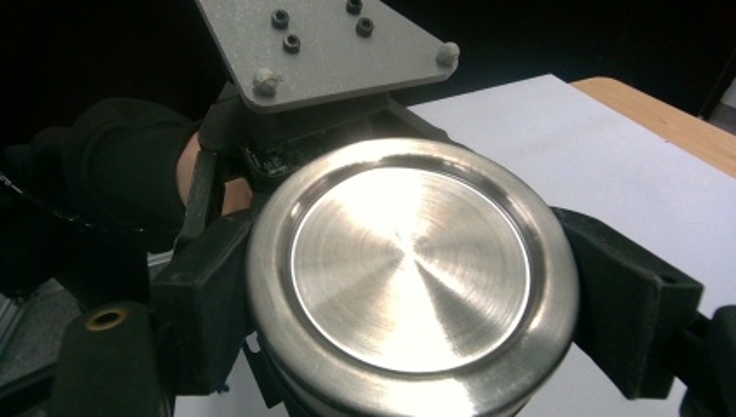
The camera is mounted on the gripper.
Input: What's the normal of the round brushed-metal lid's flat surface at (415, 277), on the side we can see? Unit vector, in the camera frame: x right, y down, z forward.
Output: [0.00, -0.54, -0.84]
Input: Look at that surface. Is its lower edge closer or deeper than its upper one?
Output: closer
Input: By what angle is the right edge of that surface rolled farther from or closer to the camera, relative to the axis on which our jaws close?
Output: closer to the camera by 1 deg
